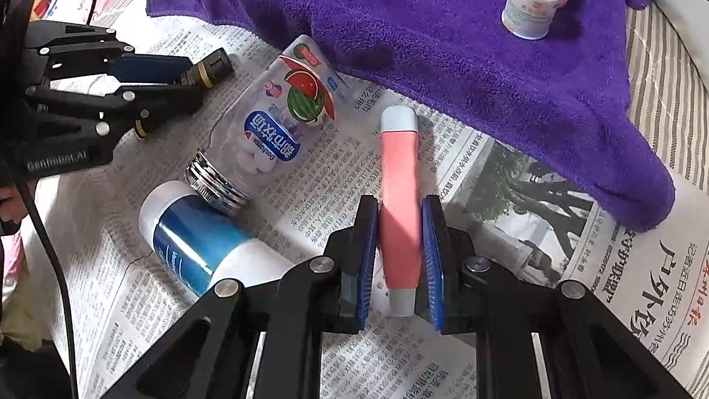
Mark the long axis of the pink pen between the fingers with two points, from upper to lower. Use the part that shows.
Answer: [398, 105] and [401, 316]
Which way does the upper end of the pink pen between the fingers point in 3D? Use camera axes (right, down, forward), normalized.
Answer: (0.04, -0.97, 0.22)
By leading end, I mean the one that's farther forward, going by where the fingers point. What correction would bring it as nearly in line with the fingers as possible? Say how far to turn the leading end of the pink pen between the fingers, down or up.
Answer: turn it 49° down
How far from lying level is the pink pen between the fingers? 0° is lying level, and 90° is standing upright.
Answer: 1°
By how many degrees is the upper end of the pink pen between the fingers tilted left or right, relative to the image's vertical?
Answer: 1° left
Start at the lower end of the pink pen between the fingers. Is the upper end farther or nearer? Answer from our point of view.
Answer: farther
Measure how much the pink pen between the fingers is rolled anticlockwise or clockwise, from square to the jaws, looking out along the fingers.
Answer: 1° anticlockwise
